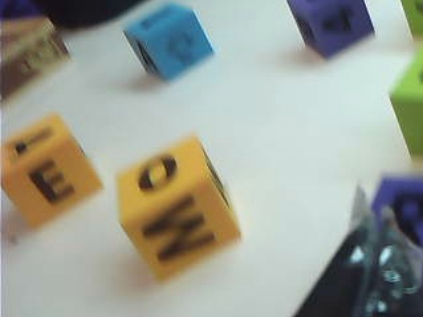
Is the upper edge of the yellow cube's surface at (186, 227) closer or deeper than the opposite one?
closer
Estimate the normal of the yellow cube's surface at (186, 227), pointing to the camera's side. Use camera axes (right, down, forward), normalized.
(0.22, 0.47, -0.86)
